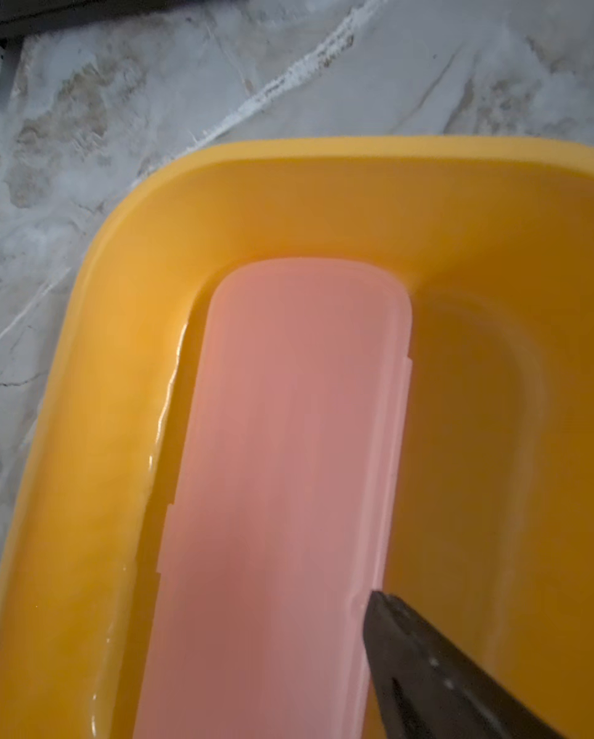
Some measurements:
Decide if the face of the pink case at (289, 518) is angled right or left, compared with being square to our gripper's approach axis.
left
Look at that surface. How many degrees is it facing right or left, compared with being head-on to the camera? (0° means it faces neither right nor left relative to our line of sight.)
8° left
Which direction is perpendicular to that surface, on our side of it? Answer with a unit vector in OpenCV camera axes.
[-0.11, -0.19, -0.98]
